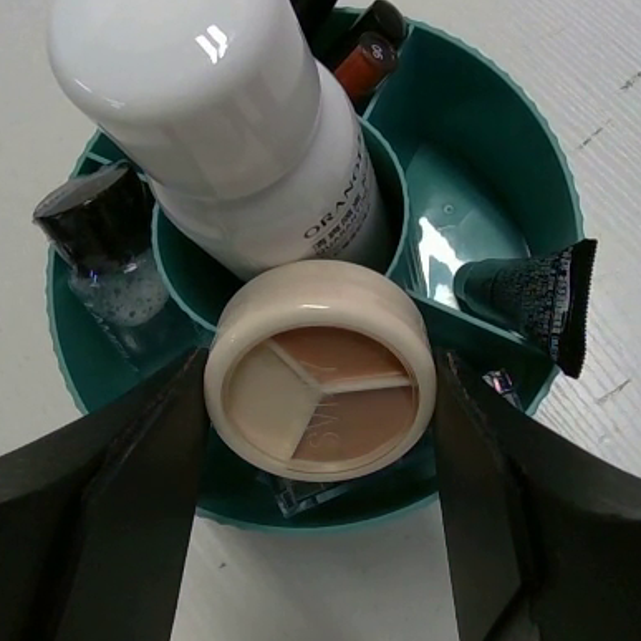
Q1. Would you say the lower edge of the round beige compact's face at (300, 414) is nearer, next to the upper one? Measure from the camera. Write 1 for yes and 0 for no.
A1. 0

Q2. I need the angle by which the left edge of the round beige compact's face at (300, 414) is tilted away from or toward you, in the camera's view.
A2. Away by 2°

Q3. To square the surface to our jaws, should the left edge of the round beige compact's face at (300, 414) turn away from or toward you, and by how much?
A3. Turn it away from me by 2°

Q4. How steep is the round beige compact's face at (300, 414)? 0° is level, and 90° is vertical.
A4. 34°

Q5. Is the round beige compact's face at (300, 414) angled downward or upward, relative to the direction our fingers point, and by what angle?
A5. Up by 32°

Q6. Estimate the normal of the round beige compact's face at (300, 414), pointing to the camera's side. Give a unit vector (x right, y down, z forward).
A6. [-0.01, 0.37, -0.93]

